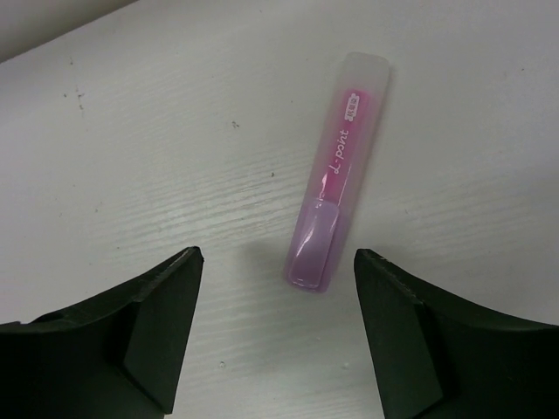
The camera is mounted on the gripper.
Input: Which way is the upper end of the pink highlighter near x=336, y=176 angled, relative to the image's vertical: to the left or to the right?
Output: Right
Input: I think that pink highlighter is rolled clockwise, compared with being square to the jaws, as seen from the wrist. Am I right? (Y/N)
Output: Y
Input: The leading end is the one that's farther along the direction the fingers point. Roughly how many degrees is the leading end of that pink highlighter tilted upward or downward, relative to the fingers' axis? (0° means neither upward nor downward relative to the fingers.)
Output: 48 degrees up
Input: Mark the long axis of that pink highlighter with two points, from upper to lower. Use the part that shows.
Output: x=370, y=54 and x=304, y=289
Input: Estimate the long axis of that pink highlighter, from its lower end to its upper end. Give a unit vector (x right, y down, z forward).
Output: [0.26, -0.96, -0.12]
